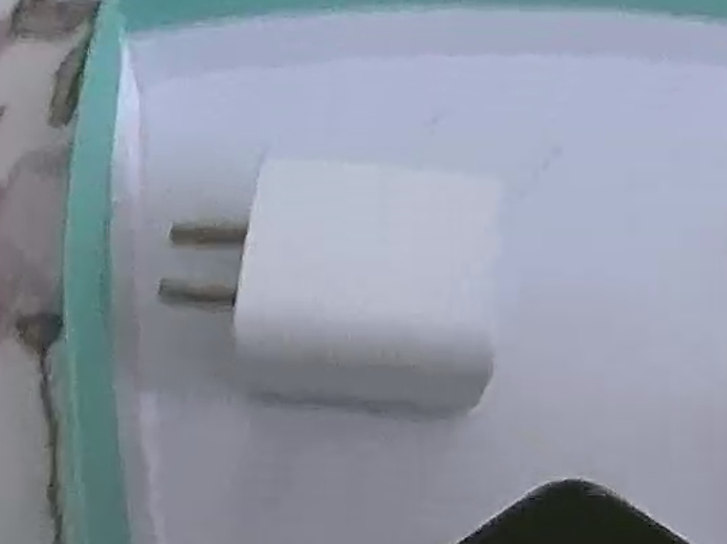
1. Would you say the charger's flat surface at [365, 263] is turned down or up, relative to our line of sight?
up
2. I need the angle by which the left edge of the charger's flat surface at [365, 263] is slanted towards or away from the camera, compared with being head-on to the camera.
5 degrees towards the camera
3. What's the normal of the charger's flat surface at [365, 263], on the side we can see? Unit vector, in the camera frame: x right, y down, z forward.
(0.07, -0.48, -0.87)
